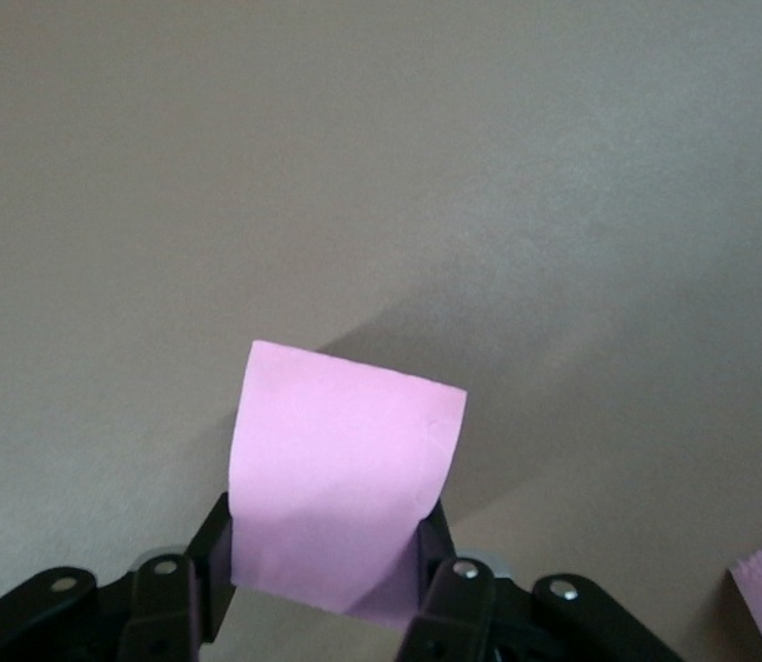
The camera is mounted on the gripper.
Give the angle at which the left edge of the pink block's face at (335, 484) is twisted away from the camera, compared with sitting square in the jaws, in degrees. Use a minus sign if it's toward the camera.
2
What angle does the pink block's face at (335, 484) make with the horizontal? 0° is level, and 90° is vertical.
5 degrees
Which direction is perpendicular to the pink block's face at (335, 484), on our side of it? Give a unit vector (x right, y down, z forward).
x=-0.01, y=-0.05, z=-1.00
